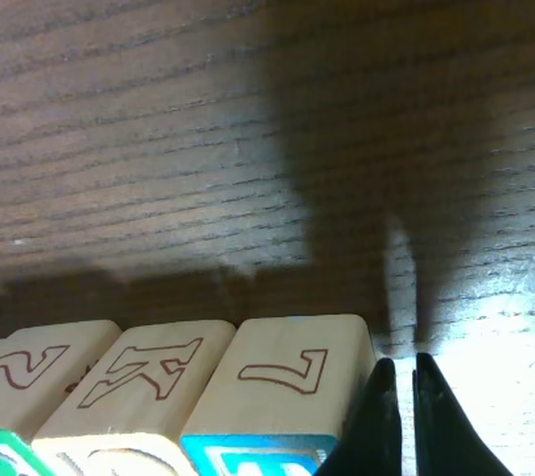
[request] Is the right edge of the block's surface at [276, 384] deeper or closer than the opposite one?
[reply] Closer
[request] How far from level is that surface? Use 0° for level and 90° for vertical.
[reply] 88°
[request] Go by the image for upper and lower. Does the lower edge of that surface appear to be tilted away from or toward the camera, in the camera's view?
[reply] Toward
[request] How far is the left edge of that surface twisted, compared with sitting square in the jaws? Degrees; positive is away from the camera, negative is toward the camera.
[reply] 7
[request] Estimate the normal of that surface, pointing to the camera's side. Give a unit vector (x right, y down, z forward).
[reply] (-0.27, -0.84, -0.47)
